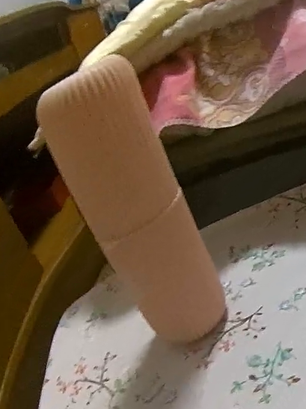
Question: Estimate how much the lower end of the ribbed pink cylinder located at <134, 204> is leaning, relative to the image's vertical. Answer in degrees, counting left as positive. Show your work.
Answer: Ends: lower <202, 335>; upper <81, 70>
Result: -25

